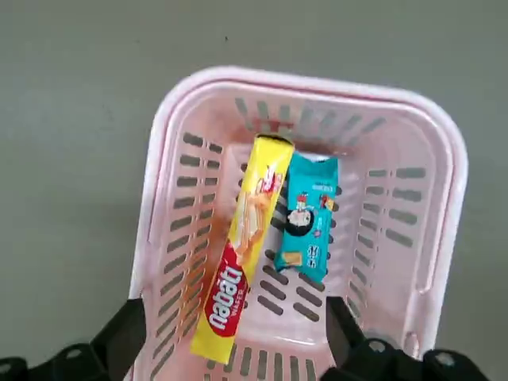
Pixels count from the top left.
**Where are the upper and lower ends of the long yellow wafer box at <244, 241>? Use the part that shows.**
<275, 137> and <209, 358>

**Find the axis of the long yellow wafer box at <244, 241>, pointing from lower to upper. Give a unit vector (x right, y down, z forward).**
[0.28, -0.96, -0.07]

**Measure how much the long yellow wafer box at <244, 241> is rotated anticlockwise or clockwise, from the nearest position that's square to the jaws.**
17 deg clockwise

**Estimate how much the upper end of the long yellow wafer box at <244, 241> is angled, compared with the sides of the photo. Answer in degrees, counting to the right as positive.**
17

